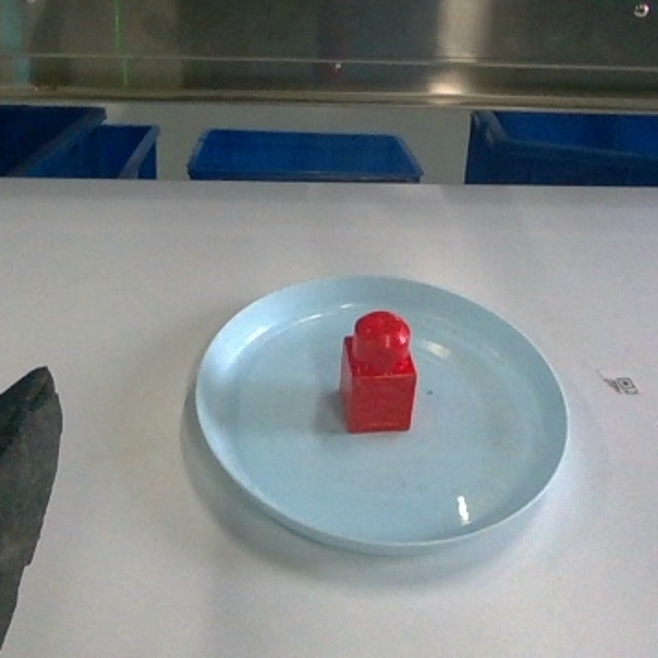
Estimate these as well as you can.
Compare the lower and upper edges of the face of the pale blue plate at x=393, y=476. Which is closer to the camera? Lower
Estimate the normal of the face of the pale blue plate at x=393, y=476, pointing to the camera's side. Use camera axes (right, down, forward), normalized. (0.02, -0.77, -0.64)
